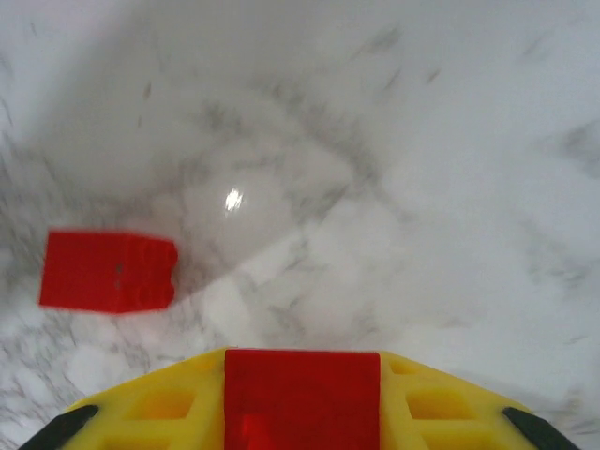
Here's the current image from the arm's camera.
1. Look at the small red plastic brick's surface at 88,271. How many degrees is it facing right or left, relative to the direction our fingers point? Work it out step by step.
Normal (right, down, forward): (-0.24, -0.13, -0.96)
Fingers: (0.01, -0.41, 0.91)
Result: 15 deg left
